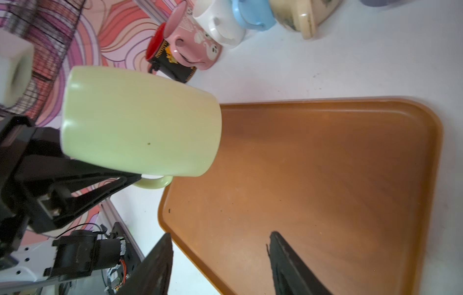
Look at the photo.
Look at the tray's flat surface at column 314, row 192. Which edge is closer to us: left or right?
the right edge
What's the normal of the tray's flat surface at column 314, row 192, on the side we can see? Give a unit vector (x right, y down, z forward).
(-0.59, -0.30, -0.75)
